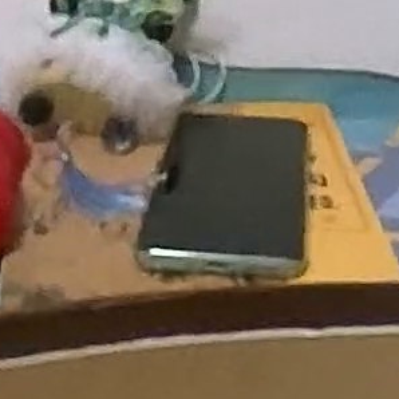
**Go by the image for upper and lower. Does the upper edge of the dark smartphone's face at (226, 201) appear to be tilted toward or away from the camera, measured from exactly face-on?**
Away

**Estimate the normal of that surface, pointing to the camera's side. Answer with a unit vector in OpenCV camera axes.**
(0.10, -0.89, -0.44)

